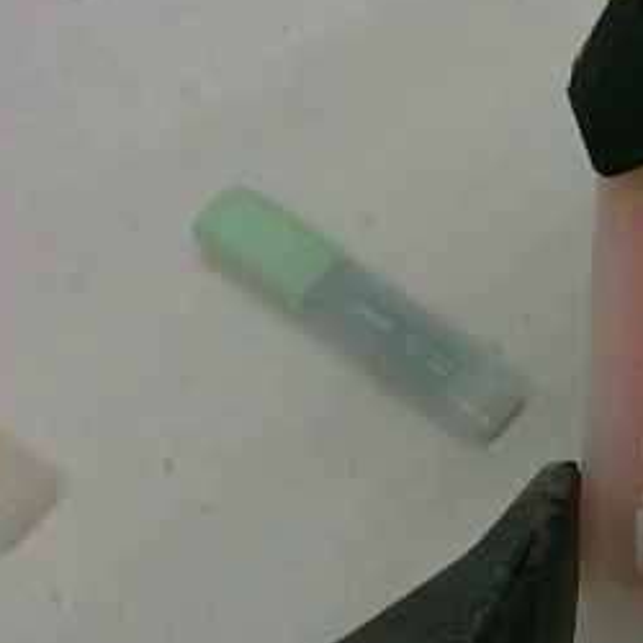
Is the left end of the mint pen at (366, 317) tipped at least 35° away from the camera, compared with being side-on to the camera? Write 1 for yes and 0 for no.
0

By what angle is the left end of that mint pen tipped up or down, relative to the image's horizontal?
36° up.

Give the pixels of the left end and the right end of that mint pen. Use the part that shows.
(210, 201) and (509, 423)

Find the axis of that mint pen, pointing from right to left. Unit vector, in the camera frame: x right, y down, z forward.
[-0.74, -0.59, 0.33]

